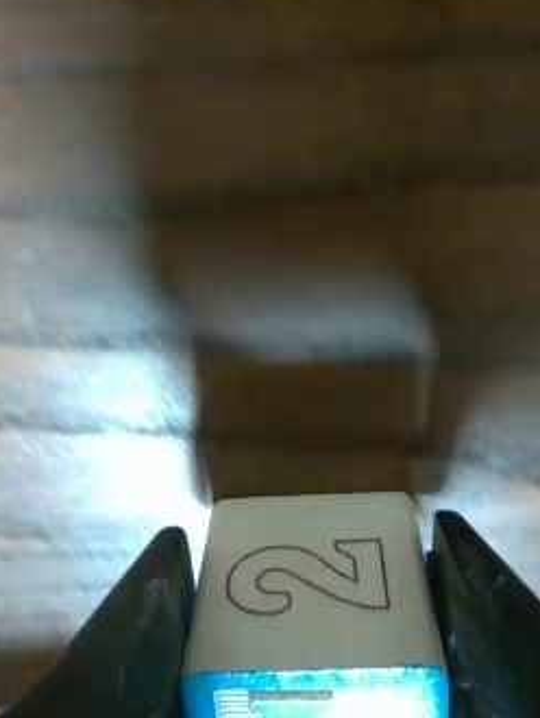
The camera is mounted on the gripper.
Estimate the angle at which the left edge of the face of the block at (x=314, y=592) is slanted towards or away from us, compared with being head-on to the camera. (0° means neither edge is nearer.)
3 degrees away

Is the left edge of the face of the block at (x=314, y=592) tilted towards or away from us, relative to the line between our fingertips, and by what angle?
3 degrees away

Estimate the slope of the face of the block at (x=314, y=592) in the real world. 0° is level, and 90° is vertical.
90 degrees

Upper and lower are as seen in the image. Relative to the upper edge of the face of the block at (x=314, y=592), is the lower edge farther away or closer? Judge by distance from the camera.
Closer

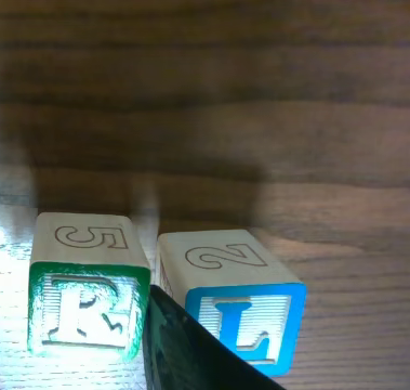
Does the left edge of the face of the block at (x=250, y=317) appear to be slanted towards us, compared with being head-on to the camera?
Yes

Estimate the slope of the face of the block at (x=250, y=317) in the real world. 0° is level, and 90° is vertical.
6 degrees

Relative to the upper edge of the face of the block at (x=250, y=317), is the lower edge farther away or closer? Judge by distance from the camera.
Farther away

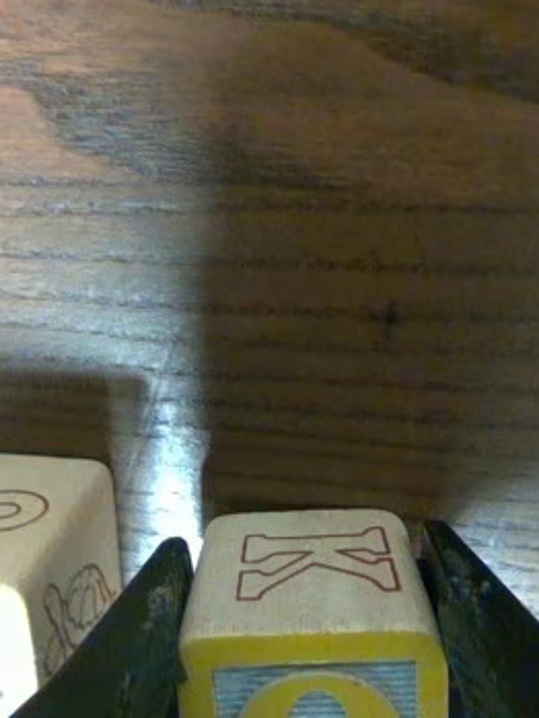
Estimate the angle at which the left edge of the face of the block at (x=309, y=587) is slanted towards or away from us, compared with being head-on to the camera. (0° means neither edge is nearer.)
4 degrees away

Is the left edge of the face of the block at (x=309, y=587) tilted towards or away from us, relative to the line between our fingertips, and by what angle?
3 degrees away

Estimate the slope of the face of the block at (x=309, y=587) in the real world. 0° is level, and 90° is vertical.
89 degrees

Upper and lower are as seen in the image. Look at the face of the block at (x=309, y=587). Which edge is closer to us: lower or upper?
Lower

